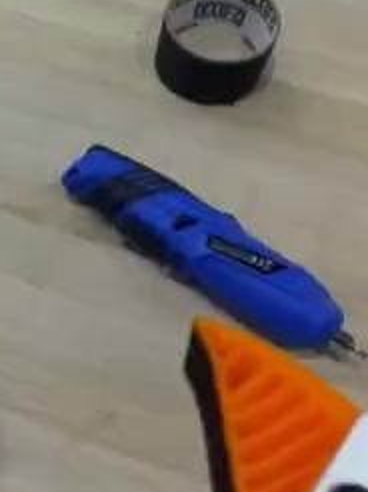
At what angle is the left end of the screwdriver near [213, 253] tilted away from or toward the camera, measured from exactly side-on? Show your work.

Ends: left [77, 155]; right [362, 360]
Axis, right to left (right, down, forward): [-0.78, -0.59, 0.19]
Result: Away from the camera by 9°.

